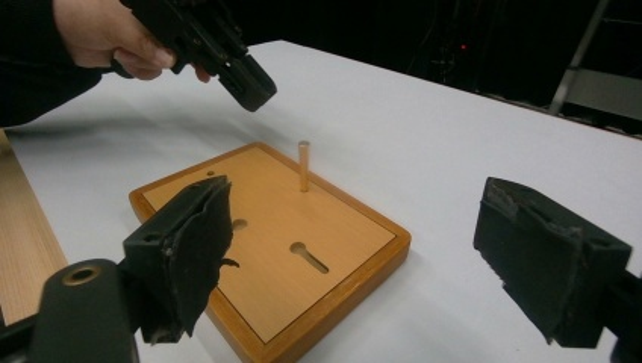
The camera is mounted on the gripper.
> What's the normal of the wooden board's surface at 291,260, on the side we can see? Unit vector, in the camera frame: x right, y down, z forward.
[0.01, -0.81, -0.58]
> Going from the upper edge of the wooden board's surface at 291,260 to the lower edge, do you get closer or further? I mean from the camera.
closer
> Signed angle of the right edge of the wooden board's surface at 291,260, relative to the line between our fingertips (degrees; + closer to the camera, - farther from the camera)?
0
